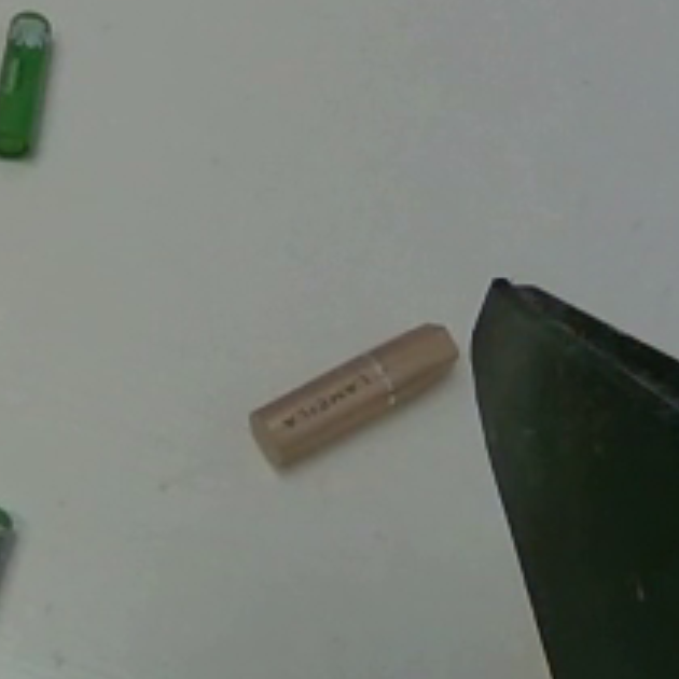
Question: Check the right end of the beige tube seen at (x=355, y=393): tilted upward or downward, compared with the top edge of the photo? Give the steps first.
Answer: Ends: right (x=455, y=340); left (x=256, y=444)
Result: Up

